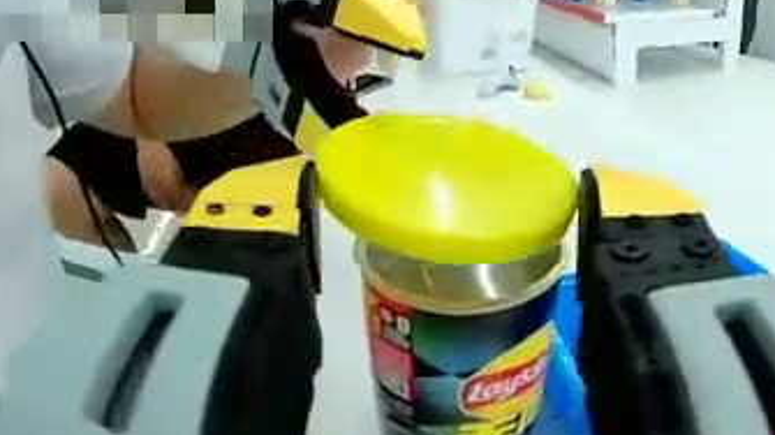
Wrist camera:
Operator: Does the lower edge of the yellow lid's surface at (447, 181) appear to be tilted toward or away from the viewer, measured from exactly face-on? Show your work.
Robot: Normal (right, down, forward): (0.02, -0.71, -0.71)
Result: Toward.
